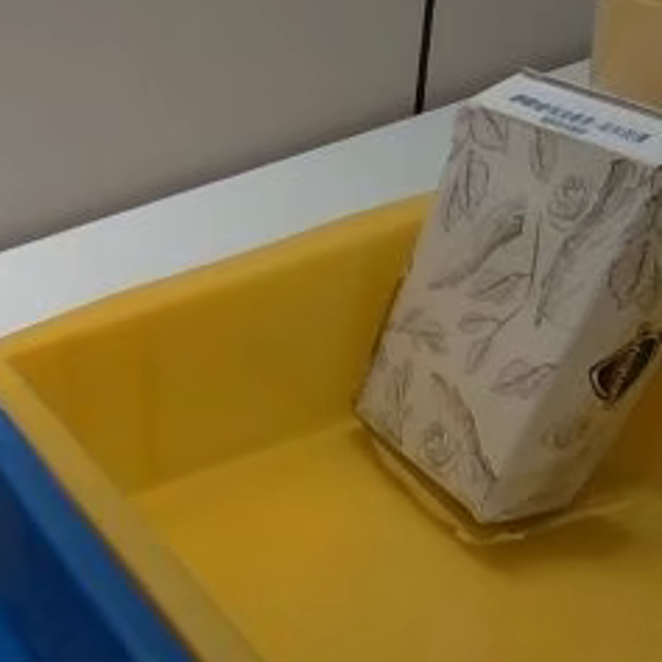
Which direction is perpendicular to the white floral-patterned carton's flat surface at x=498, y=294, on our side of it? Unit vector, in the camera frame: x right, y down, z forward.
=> (-0.80, 0.09, -0.59)
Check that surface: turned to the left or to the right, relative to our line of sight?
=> to the left
